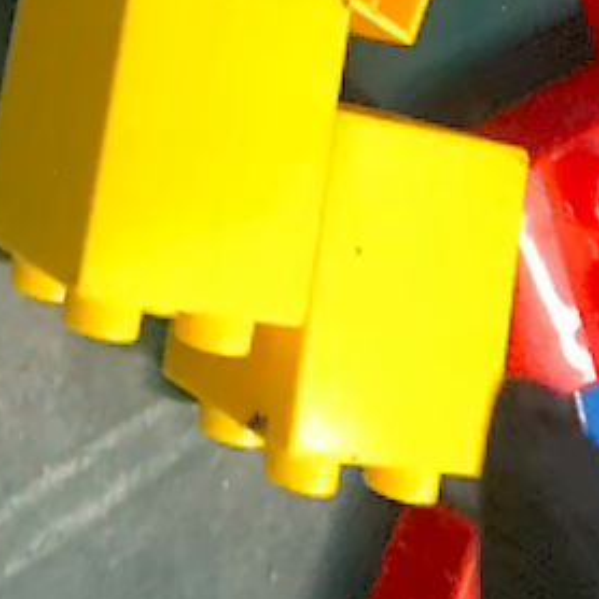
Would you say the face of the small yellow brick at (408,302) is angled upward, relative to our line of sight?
No.
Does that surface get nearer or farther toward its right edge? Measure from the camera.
Farther.
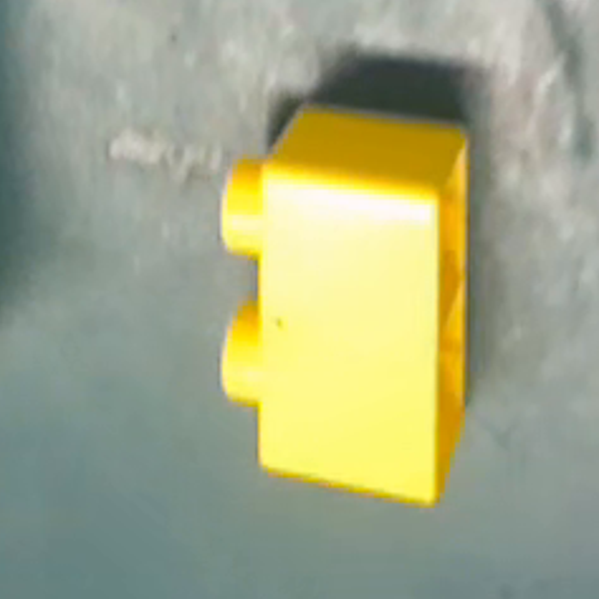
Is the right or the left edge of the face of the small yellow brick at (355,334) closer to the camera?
Right.
